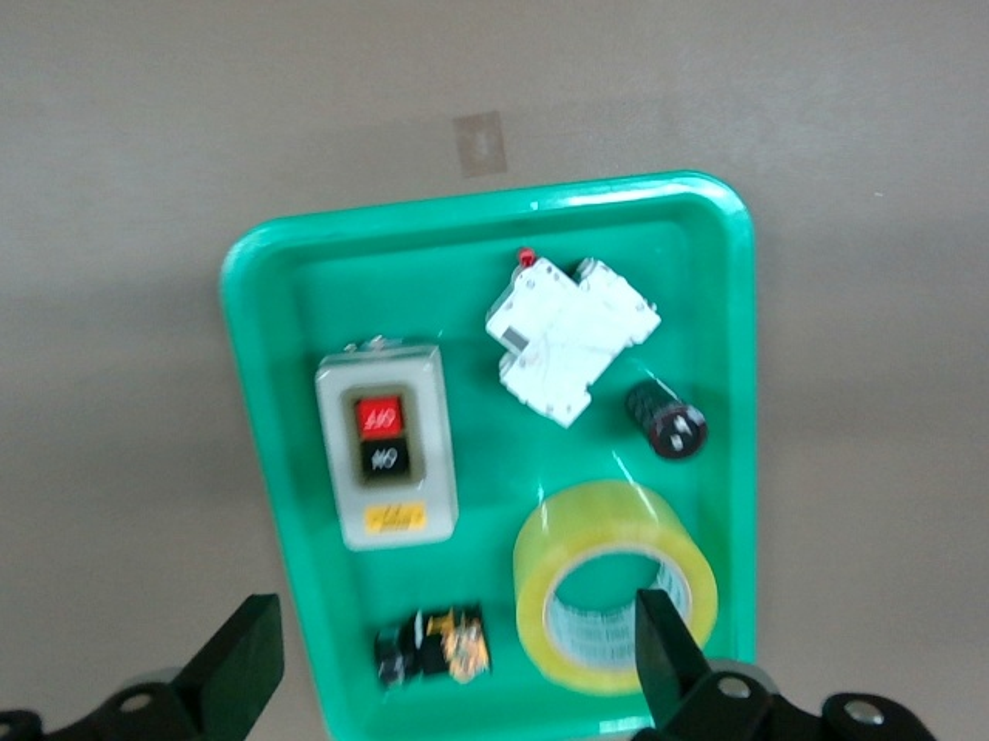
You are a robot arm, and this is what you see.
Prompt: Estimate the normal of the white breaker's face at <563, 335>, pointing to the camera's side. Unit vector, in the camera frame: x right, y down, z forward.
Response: [0.03, 0.25, -0.97]

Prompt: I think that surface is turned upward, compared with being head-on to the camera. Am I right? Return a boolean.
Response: False

